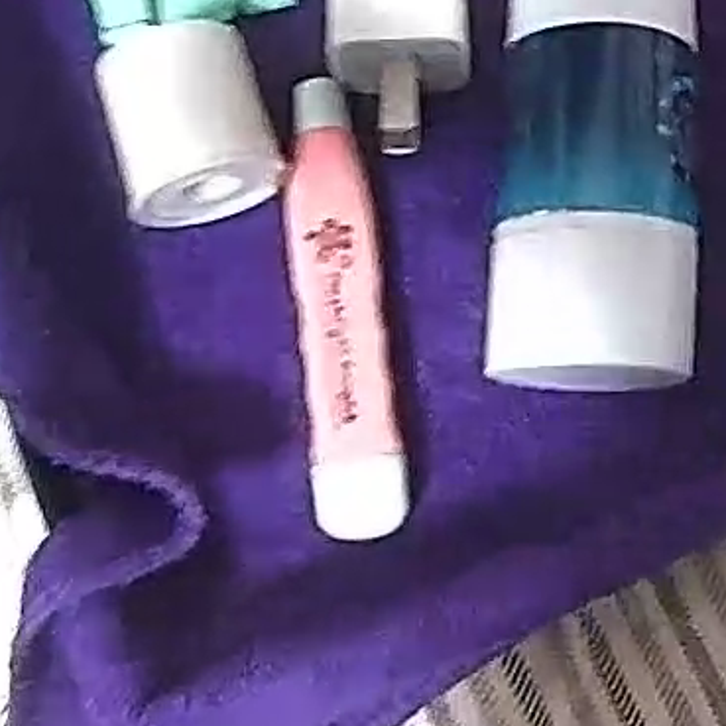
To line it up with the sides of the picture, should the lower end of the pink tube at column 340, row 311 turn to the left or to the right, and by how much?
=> turn it 6 degrees left
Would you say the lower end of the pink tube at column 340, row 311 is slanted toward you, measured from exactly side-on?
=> yes
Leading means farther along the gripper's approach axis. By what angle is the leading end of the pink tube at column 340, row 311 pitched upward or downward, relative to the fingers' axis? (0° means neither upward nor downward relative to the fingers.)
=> 41 degrees up
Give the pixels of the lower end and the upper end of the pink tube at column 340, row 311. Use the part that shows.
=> column 366, row 541 and column 316, row 79
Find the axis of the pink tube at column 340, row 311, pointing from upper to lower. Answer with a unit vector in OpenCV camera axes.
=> (0.11, 0.98, -0.15)
